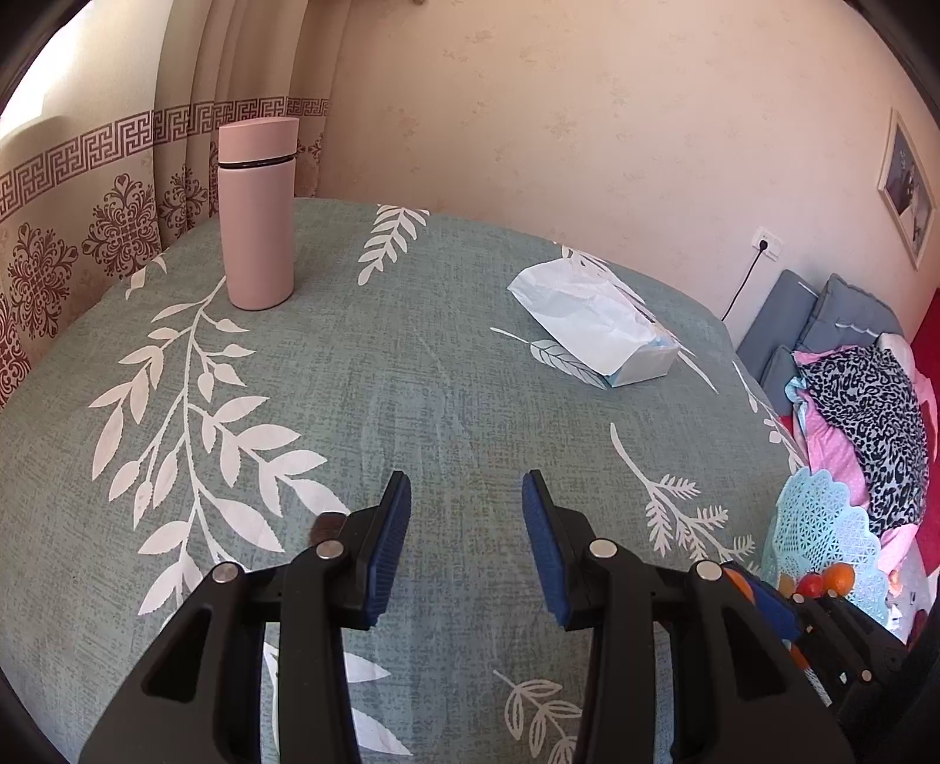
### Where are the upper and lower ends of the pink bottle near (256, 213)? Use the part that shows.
(257, 118) and (265, 308)

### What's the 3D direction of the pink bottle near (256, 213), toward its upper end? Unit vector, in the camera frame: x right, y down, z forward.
[0.22, -0.69, -0.69]

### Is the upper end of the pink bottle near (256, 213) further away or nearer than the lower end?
nearer

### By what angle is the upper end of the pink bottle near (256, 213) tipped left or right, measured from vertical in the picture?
2° left

